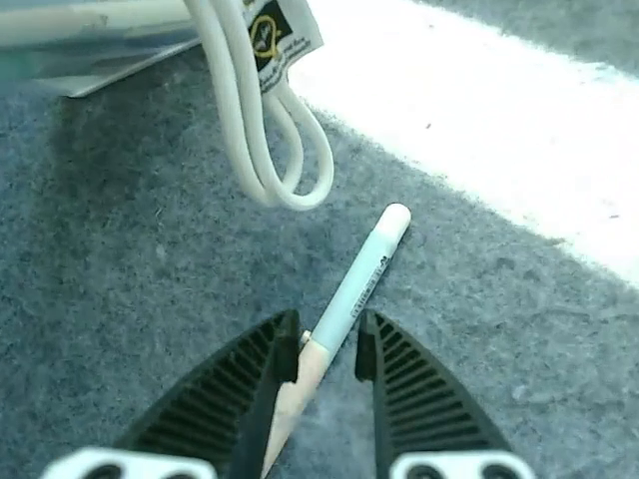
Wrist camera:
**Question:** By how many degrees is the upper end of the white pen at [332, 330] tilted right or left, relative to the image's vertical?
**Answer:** 29° right.

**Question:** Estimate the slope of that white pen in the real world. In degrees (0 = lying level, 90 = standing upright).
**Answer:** 1°.

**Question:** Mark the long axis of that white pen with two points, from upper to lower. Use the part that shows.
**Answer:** [403, 205] and [253, 472]

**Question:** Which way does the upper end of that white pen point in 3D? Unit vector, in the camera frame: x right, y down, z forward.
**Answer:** [0.49, -0.87, 0.05]

